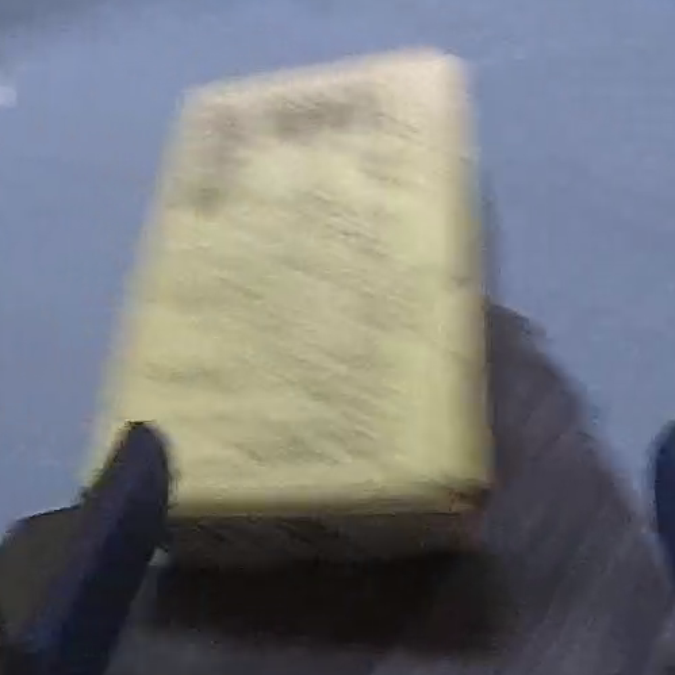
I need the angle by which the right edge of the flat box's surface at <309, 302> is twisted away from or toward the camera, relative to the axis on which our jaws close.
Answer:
13 deg toward the camera.
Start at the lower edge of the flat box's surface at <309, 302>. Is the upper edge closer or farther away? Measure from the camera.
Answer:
Farther away.
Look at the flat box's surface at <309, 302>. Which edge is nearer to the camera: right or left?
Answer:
The right edge.
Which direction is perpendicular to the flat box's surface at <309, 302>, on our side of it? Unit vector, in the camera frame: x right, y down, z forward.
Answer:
x=-0.28, y=-0.53, z=-0.80
